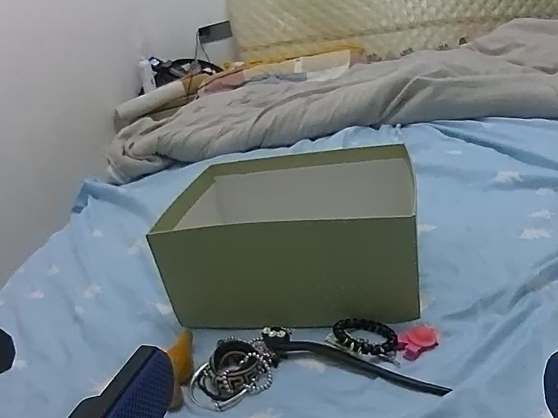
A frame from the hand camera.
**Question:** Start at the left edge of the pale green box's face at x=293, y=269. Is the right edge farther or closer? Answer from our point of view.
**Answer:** Closer.

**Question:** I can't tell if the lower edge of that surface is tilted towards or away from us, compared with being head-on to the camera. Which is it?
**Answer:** Away.

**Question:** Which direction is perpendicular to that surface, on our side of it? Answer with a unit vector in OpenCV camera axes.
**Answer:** x=-0.24, y=0.39, z=-0.89

